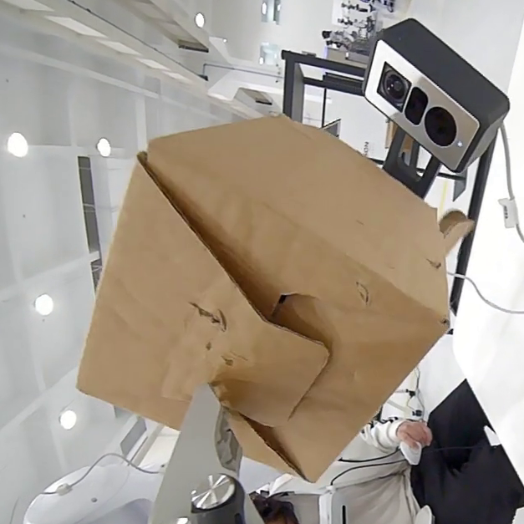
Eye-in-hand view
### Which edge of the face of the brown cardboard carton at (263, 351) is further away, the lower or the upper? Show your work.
Normal (right, down, forward): x=-0.35, y=0.42, z=-0.84
Result: lower

